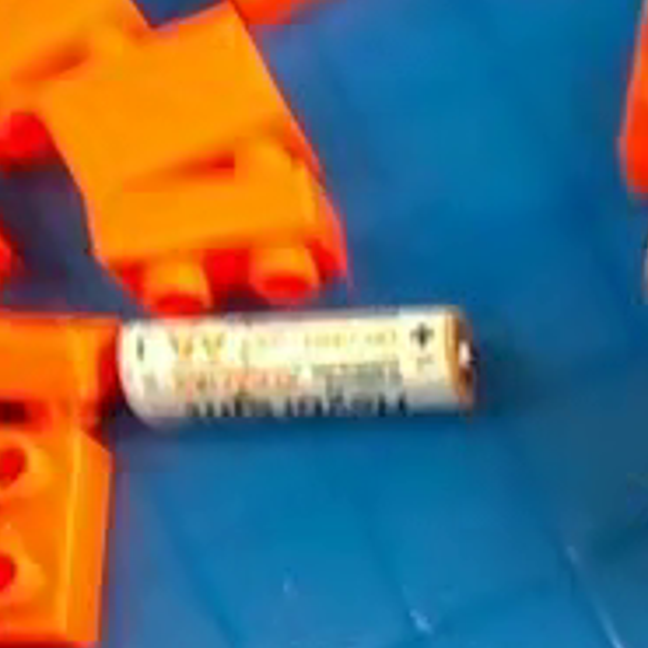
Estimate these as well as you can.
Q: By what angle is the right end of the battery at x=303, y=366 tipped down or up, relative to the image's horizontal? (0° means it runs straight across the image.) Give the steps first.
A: Ends: right x=474, y=359; left x=119, y=374
Result: 2° up
